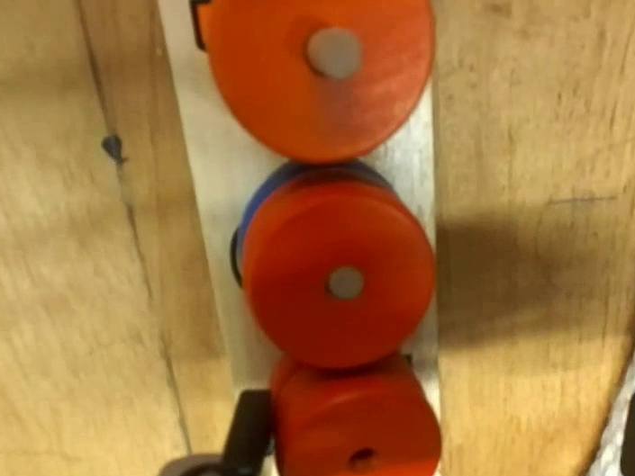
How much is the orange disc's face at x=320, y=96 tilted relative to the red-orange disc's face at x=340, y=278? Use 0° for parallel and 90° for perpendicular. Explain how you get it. Normal (right, down, forward): [0.08, 0.37, -0.92]
Other normal: [0.13, 0.27, -0.95]
Result: 7 degrees.
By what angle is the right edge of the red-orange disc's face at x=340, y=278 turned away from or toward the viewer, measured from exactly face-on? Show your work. Normal (right, down, forward): [0.13, 0.27, -0.95]
Result: 10 degrees away from the viewer.
